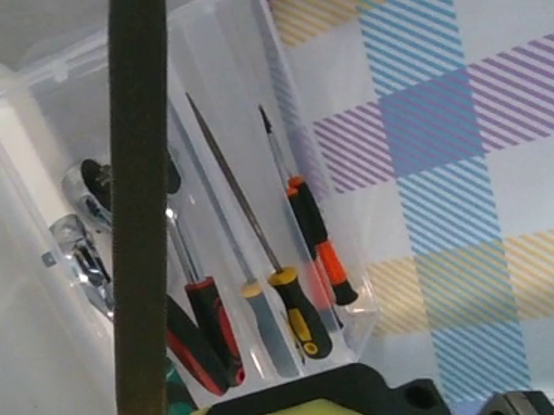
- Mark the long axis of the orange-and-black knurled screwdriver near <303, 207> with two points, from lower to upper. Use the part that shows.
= <350, 304> and <256, 109>
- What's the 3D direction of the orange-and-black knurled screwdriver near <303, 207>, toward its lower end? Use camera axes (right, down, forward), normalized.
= x=0.44, y=0.87, z=0.23
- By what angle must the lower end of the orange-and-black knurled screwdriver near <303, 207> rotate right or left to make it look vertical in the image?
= turn it 26° left
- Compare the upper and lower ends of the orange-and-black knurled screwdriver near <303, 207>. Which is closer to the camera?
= upper
